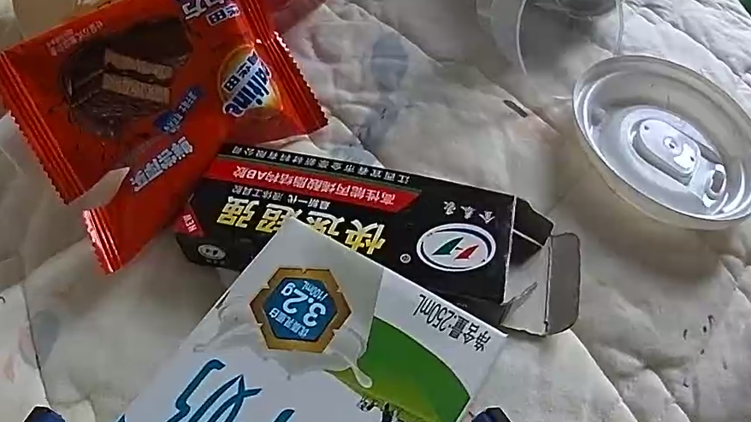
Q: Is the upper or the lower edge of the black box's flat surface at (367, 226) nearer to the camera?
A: lower
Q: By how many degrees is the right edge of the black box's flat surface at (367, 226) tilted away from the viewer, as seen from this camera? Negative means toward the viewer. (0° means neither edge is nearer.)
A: 0
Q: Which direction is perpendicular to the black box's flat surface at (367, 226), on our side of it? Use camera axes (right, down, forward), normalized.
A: [0.01, -0.64, -0.77]
